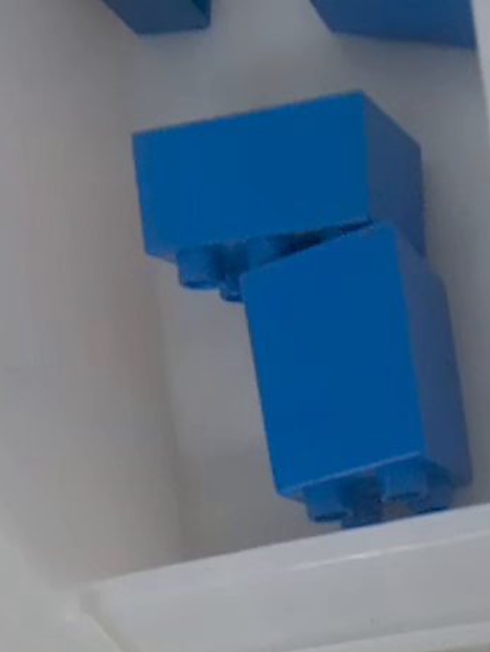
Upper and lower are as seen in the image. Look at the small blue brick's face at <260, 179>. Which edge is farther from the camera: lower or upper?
Upper.
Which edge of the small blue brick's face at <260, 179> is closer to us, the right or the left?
Right.
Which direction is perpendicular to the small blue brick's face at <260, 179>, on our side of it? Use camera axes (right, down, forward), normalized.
(-0.48, -0.19, -0.86)
